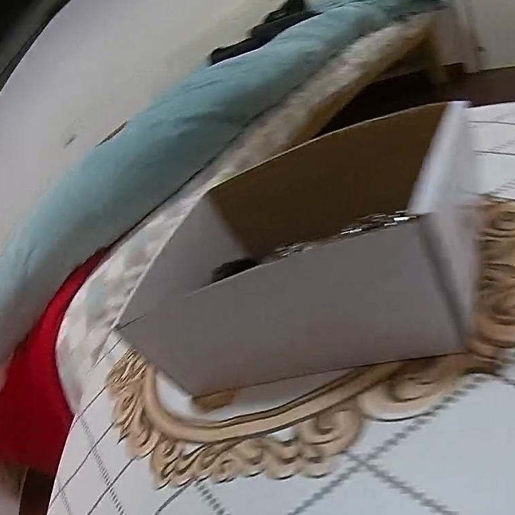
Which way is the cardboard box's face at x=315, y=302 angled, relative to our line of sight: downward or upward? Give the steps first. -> Normal (right, down, forward): (-0.33, 0.66, -0.68)
Result: Down.
